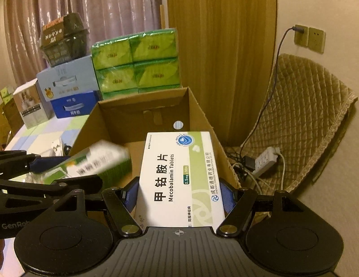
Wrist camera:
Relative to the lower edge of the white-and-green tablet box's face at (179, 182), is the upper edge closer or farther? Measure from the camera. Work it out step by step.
Normal (right, down, forward): (-0.02, -0.71, -0.70)
Result: Farther.
